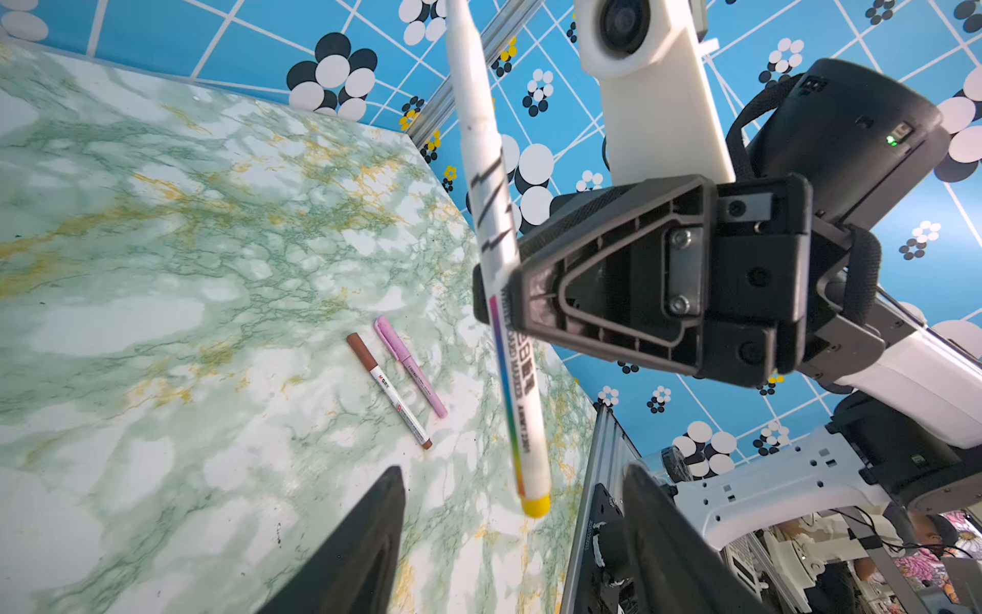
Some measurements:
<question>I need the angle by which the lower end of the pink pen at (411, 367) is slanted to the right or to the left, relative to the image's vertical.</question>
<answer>35 degrees to the right</answer>
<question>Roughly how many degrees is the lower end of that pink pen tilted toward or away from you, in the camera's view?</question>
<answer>4 degrees away from me</answer>
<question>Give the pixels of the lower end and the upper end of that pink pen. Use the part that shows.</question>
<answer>(445, 416) and (377, 318)</answer>
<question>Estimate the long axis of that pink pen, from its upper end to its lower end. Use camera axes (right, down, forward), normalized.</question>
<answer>[0.59, 0.81, 0.07]</answer>
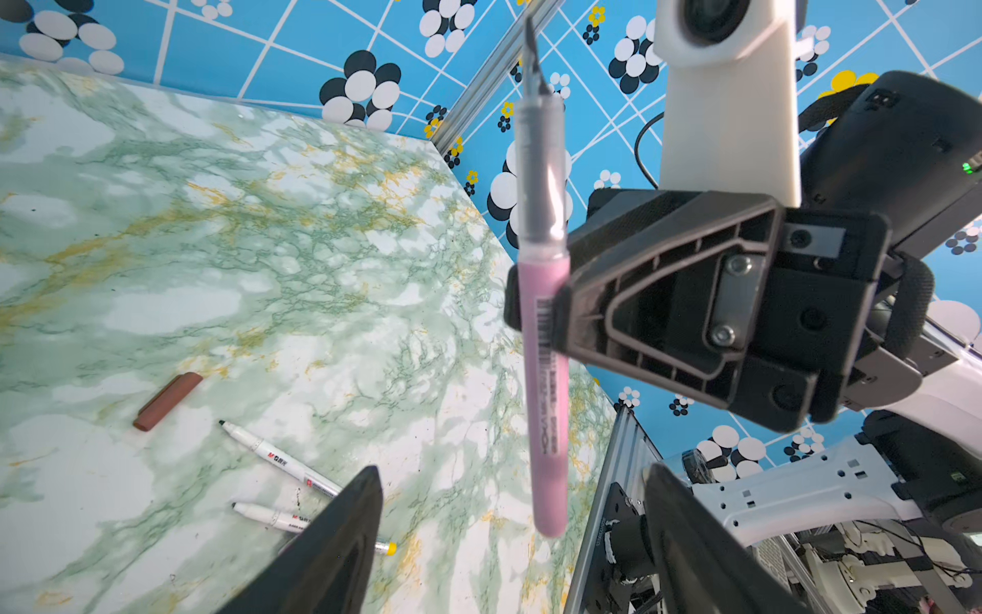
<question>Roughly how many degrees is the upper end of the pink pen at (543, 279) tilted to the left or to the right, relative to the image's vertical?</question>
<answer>1 degree to the left</answer>
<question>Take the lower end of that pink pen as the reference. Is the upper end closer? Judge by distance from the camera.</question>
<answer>Yep</answer>
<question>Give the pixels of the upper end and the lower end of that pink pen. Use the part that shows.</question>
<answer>(538, 17) and (550, 537)</answer>
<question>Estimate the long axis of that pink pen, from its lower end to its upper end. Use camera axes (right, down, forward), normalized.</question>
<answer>[-0.07, -0.94, -0.34]</answer>
